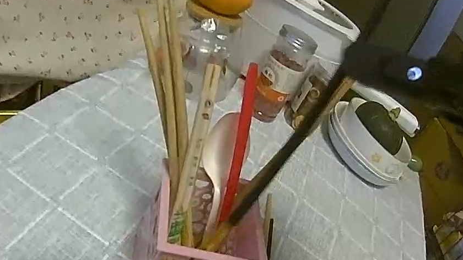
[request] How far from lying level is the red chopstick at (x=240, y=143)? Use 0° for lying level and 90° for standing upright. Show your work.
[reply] Ends: lower (x=223, y=222); upper (x=253, y=63)
Axis, upper to lower (right, down, forward): x=-0.19, y=0.96, z=0.19
Up: x=0.43, y=-0.72, z=-0.55
Result: 61 degrees
